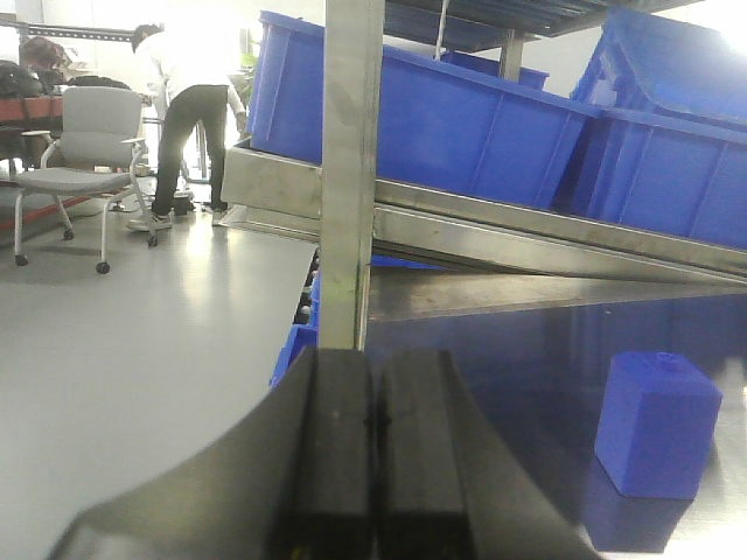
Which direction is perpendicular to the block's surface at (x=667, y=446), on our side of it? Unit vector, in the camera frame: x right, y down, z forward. x=-0.02, y=0.30, z=-0.95
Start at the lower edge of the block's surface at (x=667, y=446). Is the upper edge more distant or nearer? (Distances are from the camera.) Nearer
